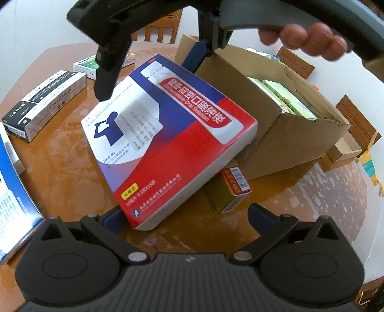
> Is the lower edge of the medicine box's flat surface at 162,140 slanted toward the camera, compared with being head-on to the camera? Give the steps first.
Normal (right, down, forward): (-0.28, -0.33, -0.90)
Result: Yes
